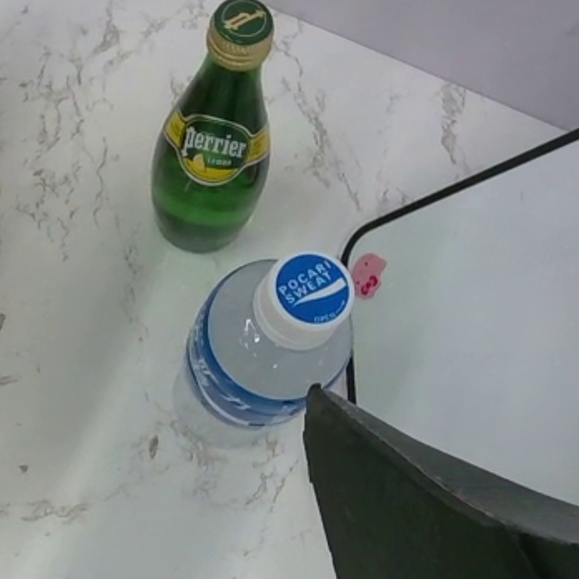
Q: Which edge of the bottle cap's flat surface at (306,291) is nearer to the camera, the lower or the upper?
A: the lower edge
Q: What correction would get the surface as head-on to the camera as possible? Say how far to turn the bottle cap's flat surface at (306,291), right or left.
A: turn it left by 15 degrees
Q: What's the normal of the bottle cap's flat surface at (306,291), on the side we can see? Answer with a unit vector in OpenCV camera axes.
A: [0.23, -0.32, -0.92]
